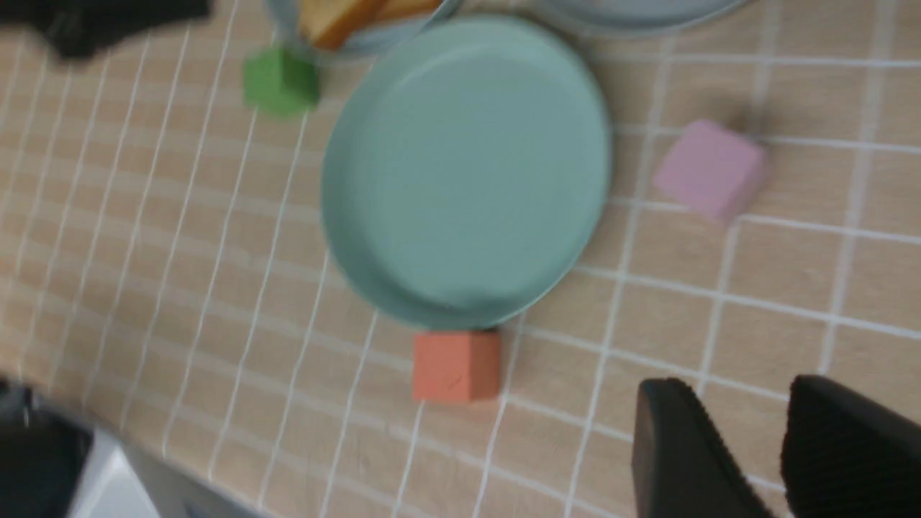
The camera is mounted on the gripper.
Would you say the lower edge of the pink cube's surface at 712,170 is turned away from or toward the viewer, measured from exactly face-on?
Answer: Toward
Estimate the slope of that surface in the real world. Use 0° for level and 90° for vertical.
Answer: 1 degree
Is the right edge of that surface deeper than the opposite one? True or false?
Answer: False
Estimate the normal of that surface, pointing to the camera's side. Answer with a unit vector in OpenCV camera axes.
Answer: (-0.48, -0.16, -0.86)
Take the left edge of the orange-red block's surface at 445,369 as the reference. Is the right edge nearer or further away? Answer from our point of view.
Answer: Nearer
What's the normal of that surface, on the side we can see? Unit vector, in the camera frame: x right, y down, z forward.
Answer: (-0.46, -0.13, -0.88)
